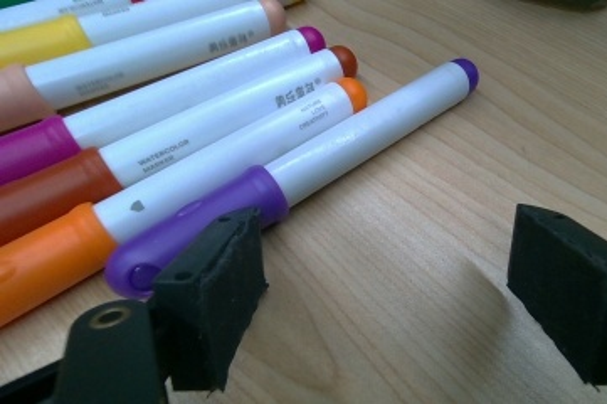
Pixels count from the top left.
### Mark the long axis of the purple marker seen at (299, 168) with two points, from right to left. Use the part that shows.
(479, 74) and (102, 273)

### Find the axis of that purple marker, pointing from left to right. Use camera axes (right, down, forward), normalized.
(0.84, -0.48, 0.26)

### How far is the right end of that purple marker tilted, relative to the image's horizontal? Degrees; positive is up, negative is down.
28

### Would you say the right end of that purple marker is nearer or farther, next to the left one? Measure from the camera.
Farther.

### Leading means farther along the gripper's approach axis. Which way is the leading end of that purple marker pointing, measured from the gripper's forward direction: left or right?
Right.

